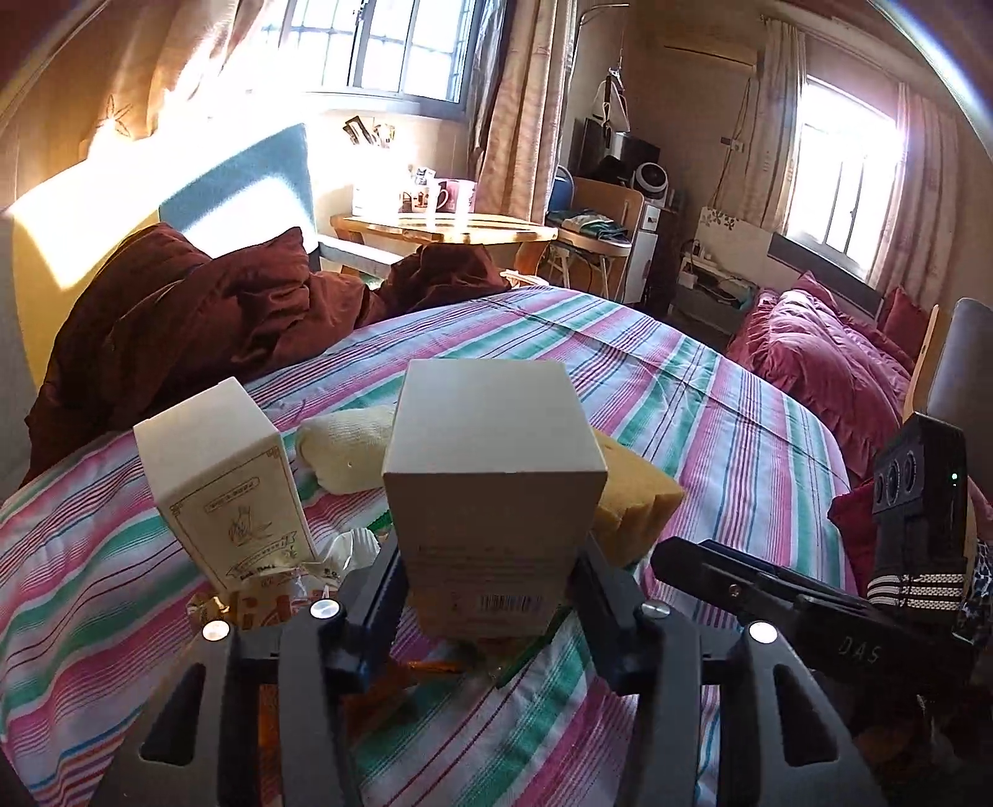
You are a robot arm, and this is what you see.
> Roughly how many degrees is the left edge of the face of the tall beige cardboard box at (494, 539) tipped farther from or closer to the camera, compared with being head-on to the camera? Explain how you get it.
Normal (right, down, forward): x=0.04, y=0.53, z=-0.85
Result: Closer by 3°
